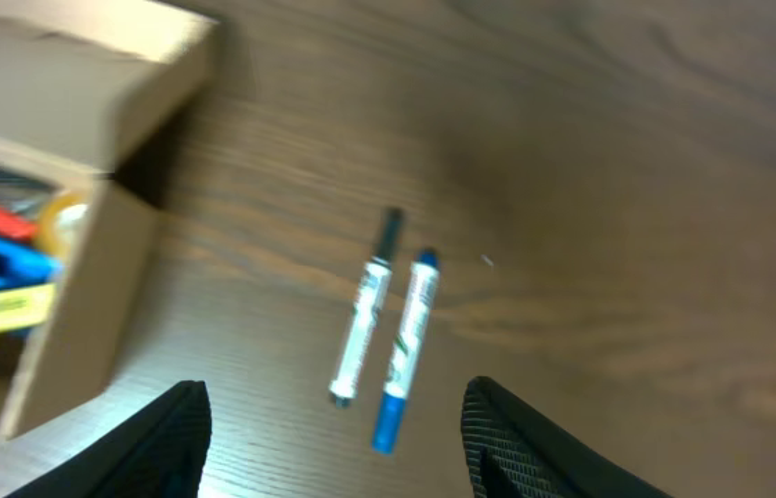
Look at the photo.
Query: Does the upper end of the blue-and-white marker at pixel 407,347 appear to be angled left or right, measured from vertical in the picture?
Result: Right
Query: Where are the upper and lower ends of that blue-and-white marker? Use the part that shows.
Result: 432,249 and 380,451
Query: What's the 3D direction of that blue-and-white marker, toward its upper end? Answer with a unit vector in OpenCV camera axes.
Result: x=0.26, y=-0.93, z=0.26
